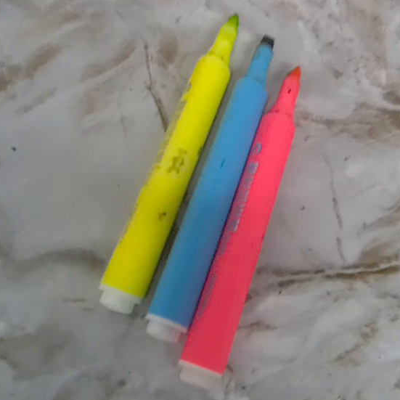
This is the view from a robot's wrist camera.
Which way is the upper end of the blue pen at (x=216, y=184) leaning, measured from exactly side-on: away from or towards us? away from us
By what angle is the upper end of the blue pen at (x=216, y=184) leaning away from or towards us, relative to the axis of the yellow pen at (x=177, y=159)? 0 degrees
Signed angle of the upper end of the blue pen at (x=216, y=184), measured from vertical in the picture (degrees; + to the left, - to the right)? -20
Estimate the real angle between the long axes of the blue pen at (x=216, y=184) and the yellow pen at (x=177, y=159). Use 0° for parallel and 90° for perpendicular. 1 degree
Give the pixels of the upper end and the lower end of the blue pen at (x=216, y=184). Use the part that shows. (x=269, y=37) and (x=161, y=340)
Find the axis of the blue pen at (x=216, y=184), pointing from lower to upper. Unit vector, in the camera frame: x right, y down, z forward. [0.34, -0.89, 0.30]
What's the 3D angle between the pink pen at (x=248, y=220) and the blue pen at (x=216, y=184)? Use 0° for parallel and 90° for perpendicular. 0 degrees
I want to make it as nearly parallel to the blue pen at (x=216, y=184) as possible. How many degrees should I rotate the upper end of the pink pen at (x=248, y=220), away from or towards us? 0 degrees
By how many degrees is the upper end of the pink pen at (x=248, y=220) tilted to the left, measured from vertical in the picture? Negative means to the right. -18
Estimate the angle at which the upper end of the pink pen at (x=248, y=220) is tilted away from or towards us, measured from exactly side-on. away from us by 19 degrees
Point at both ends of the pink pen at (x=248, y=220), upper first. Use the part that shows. (x=296, y=66) and (x=196, y=385)
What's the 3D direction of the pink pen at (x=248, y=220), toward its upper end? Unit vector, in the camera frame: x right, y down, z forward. [0.34, -0.89, 0.30]
